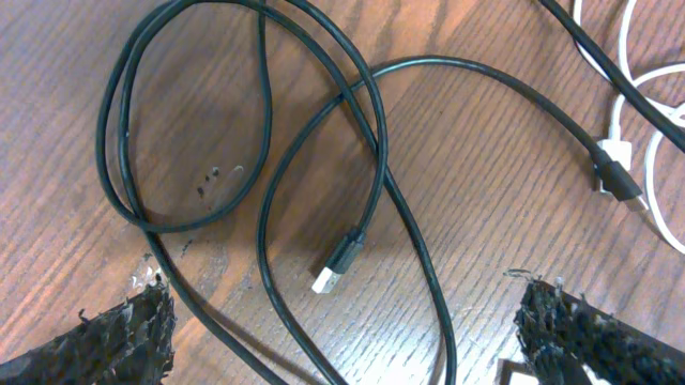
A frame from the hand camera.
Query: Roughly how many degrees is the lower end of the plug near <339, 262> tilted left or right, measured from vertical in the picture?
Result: 35 degrees left
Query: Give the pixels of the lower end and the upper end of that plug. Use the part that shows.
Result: <317, 294> and <361, 231>
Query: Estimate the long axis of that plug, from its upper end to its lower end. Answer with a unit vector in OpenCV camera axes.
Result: [-0.57, 0.81, -0.15]
